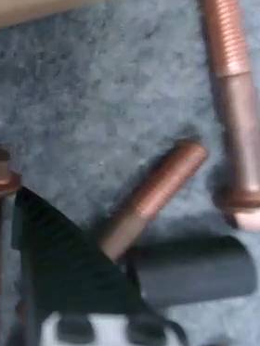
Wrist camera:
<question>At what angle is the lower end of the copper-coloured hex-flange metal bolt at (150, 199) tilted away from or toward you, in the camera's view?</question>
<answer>toward by 6 degrees</answer>
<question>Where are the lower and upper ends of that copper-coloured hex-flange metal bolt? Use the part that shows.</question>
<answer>(103, 253) and (198, 143)</answer>
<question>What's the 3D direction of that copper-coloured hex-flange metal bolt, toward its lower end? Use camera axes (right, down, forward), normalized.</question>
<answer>[-0.62, 0.77, -0.13]</answer>
